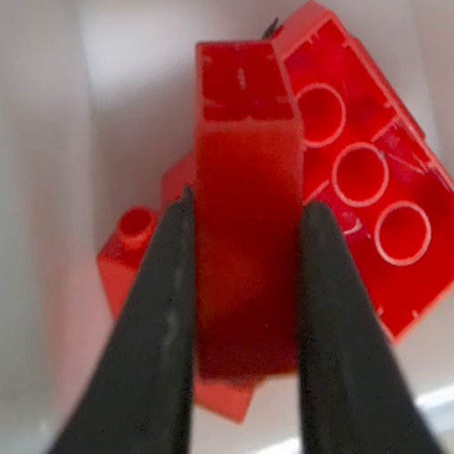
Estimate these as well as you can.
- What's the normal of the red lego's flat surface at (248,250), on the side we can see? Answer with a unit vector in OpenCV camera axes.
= (0.00, 0.42, -0.91)
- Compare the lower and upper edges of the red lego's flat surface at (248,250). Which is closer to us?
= Upper
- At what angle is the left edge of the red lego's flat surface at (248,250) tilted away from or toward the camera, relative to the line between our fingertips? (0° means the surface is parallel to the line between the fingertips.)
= 2° toward
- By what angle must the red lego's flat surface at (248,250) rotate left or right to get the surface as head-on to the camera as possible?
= Turn it 2° left
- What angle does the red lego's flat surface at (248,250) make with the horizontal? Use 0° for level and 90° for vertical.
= 4°
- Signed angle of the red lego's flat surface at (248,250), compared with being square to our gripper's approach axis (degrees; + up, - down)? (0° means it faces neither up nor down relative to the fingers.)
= 29
